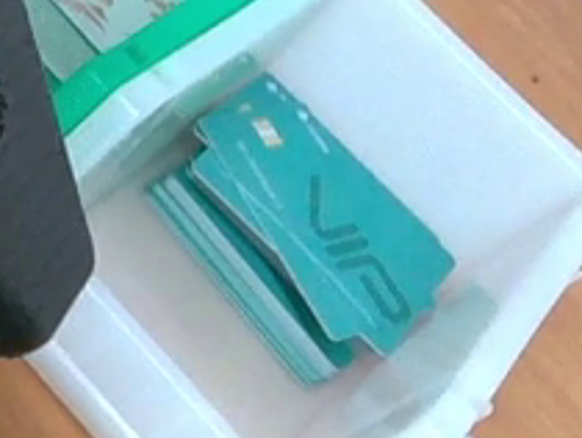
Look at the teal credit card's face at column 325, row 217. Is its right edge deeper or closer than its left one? Deeper.
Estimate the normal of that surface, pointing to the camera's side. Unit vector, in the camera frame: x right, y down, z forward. x=0.60, y=-0.52, z=-0.61
